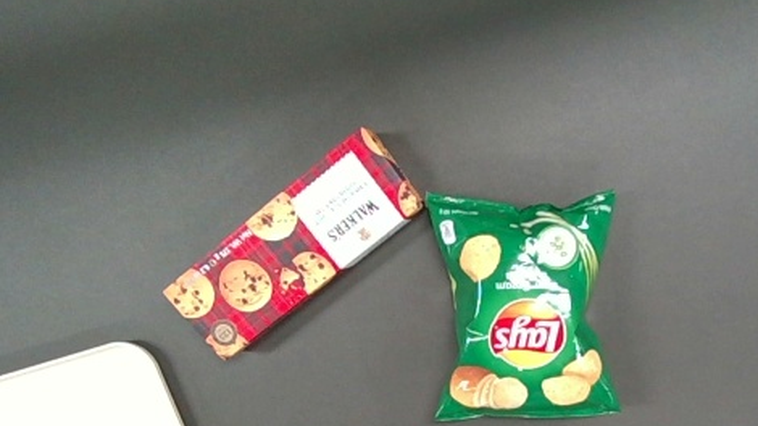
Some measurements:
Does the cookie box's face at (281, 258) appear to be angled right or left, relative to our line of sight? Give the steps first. Normal (right, down, forward): x=-0.18, y=0.06, z=-0.98
Result: left
